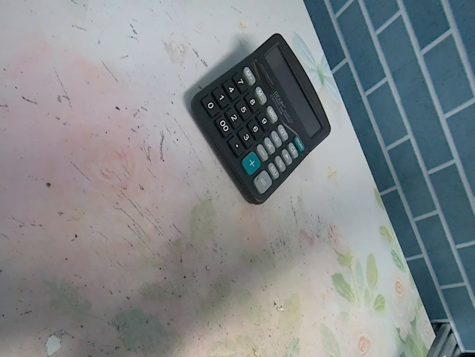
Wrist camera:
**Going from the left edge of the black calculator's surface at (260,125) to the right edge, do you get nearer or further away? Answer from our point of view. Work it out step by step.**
Normal (right, down, forward): [0.55, -0.35, -0.76]
Result: further away

